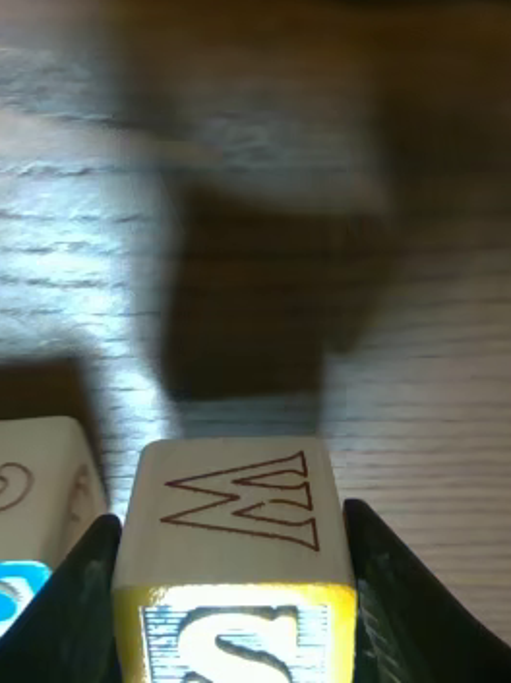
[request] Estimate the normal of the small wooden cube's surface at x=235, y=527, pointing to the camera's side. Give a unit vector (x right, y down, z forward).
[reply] x=-0.01, y=-0.87, z=-0.50
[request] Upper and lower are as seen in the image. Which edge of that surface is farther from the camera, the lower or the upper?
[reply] Upper.
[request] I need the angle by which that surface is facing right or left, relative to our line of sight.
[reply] Left by 2 degrees.
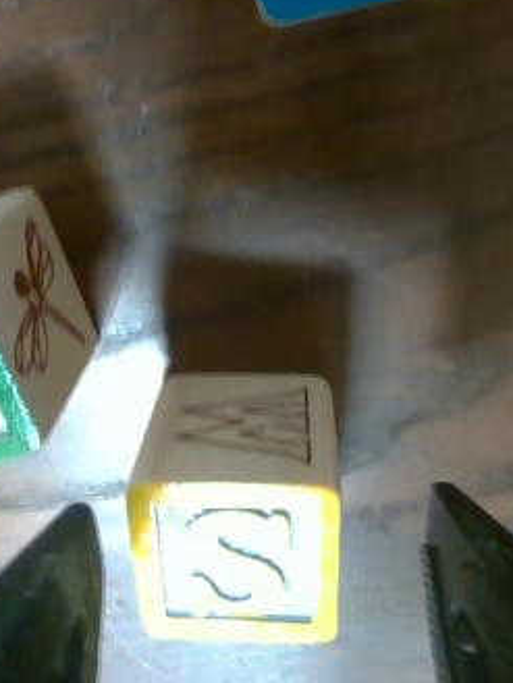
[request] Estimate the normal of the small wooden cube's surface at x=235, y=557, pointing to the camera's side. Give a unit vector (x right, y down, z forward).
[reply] x=-0.06, y=0.38, z=-0.92
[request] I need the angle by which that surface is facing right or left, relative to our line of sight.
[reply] Left by 6 degrees.
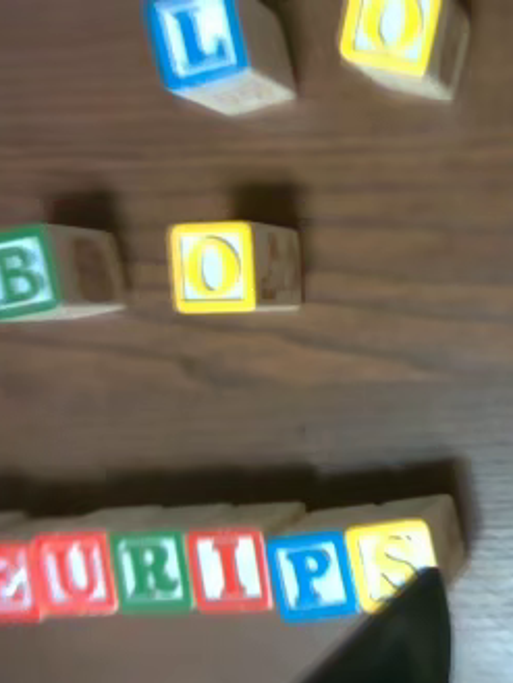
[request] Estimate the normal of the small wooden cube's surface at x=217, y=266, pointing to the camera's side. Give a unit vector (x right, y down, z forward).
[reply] x=-0.54, y=0.08, z=-0.84
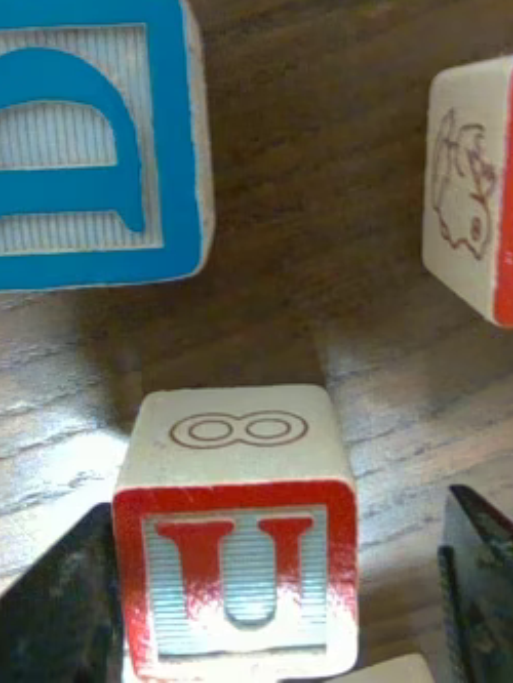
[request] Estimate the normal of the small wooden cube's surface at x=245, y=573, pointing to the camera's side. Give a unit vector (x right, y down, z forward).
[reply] x=0.01, y=0.24, z=-0.97
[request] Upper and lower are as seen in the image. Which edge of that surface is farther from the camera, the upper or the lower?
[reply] Lower.
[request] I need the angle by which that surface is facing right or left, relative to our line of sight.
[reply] 0 degrees.
